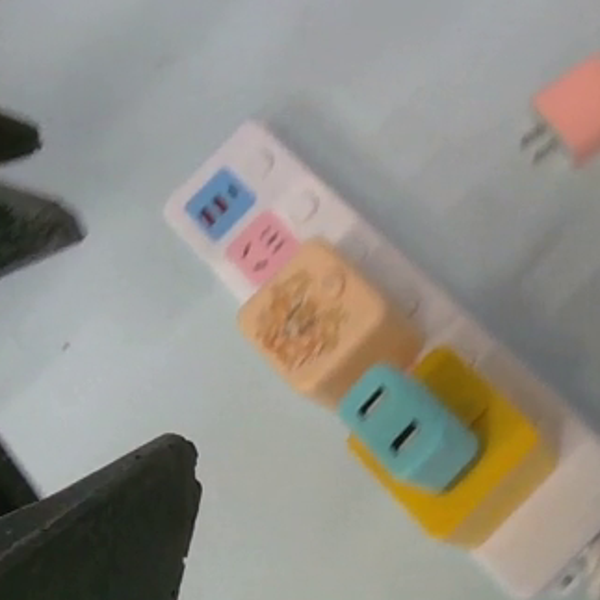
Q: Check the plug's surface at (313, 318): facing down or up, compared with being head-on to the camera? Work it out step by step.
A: Normal (right, down, forward): x=-0.43, y=-0.34, z=-0.84
Result: Up.
